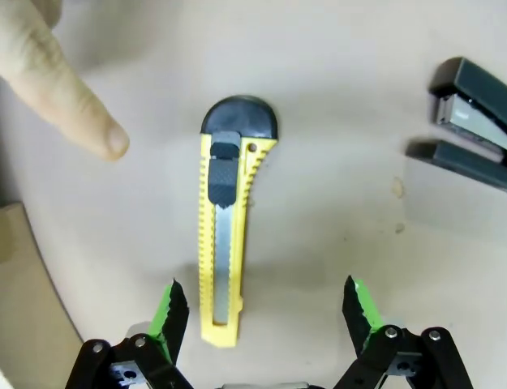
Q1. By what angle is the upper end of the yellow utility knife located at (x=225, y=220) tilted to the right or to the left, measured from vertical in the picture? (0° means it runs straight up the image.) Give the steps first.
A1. Ends: upper (x=239, y=94); lower (x=216, y=346)
Result: Right by 5°.

